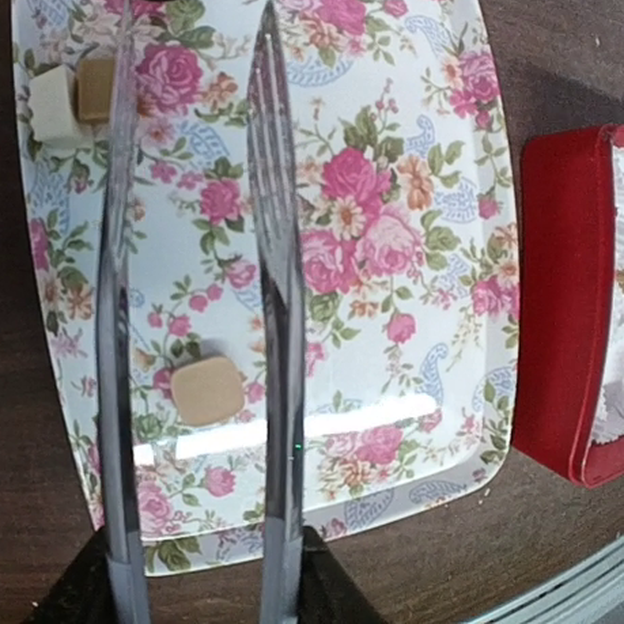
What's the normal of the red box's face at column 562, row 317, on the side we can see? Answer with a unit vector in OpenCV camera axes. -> [-0.93, 0.05, -0.38]
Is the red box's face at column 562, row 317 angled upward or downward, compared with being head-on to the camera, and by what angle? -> 4 degrees down
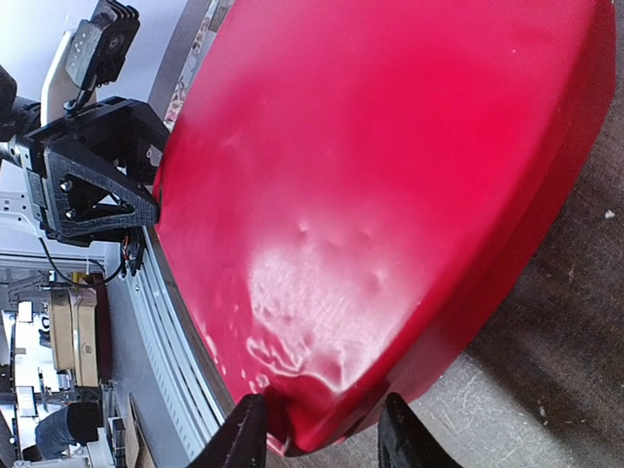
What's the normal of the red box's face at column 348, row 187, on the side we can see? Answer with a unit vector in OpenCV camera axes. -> [-0.70, -0.11, -0.71]
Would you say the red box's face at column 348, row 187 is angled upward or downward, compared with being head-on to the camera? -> up
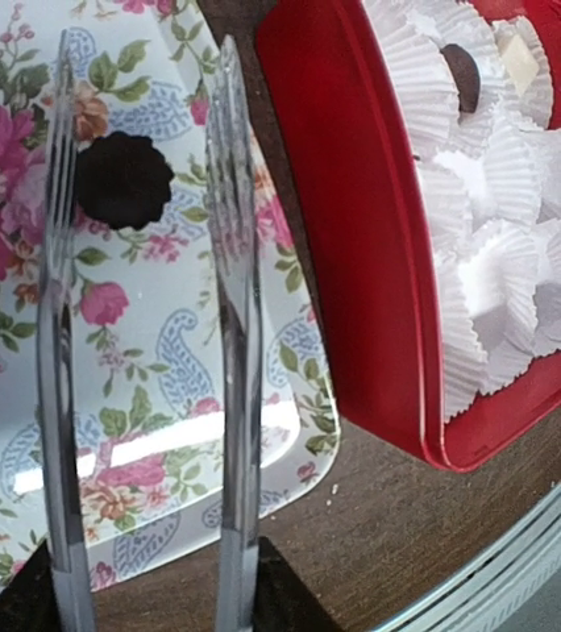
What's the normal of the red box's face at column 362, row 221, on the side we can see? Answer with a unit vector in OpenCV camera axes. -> [-0.84, 0.27, -0.47]
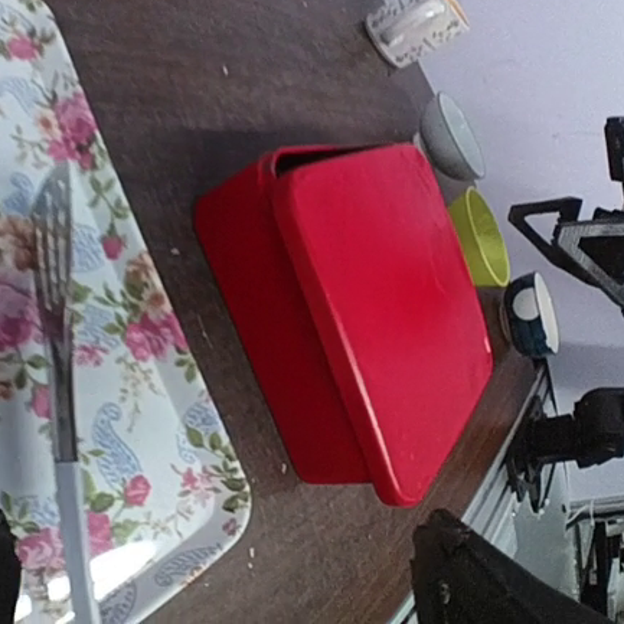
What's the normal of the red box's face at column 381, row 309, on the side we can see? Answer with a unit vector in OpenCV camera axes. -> [0.76, -0.18, -0.62]
